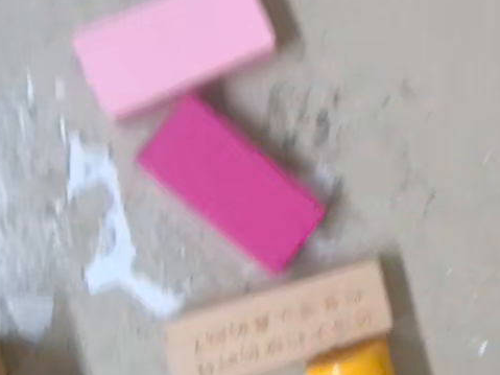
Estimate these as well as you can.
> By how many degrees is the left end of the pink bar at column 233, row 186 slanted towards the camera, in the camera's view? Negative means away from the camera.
-5
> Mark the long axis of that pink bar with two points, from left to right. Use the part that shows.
column 161, row 122 and column 301, row 247
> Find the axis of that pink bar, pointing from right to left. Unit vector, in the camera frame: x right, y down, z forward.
x=-0.75, y=-0.66, z=0.07
